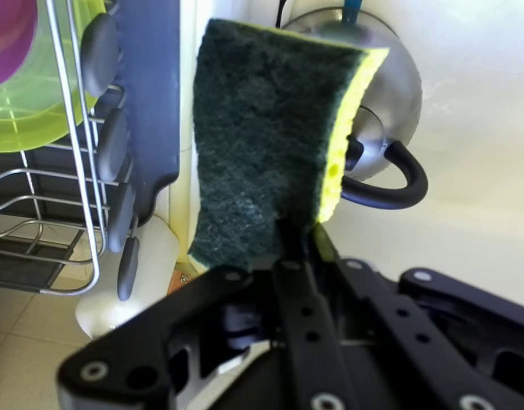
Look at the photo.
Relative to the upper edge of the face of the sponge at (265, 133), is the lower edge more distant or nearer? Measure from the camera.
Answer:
More distant.
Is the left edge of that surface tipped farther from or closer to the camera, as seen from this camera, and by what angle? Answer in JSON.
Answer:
{"direction": "farther", "degrees": 24}
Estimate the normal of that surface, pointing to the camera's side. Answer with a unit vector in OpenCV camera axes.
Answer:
[-0.40, 0.41, -0.82]
